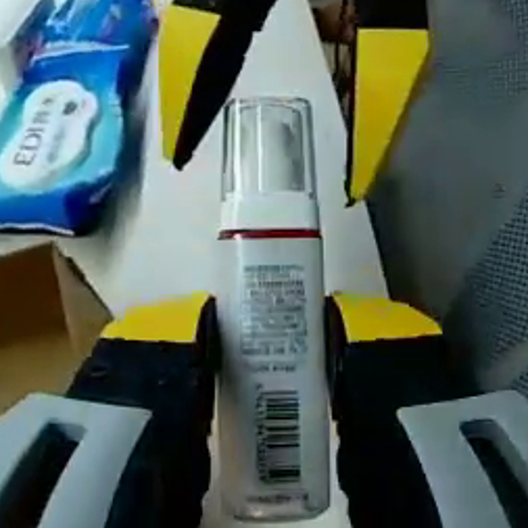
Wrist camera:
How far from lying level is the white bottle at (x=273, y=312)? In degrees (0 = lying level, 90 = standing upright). 15°.
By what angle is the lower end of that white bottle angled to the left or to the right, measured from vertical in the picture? 2° to the right.
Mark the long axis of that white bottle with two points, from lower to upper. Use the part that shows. (x=282, y=520) and (x=265, y=97)
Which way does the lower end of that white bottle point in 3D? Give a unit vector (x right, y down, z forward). x=0.03, y=0.98, z=-0.21
